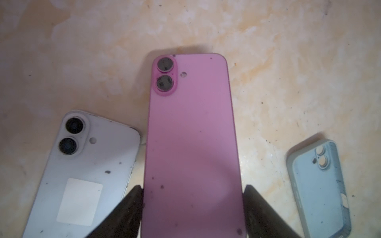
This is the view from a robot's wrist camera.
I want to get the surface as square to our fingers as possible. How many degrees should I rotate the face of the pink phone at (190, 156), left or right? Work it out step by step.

Normal (right, down, forward): x=-0.02, y=-0.30, z=-0.95
Fingers: x=0.01, y=-0.46, z=0.89
Result: Turn it right by 1 degree.

